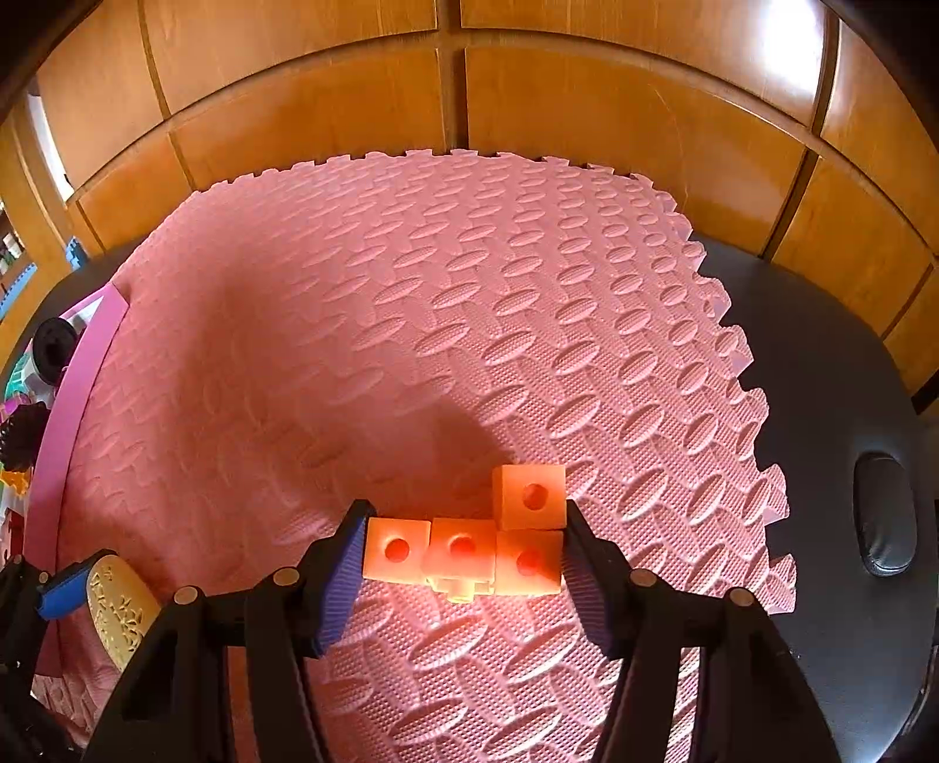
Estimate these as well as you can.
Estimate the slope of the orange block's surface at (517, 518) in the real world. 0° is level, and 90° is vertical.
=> 8 degrees.
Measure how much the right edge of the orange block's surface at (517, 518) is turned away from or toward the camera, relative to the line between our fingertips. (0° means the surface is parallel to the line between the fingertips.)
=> Away by 1 degree.
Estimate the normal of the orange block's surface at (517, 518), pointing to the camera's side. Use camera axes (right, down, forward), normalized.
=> x=0.03, y=-0.45, z=-0.89
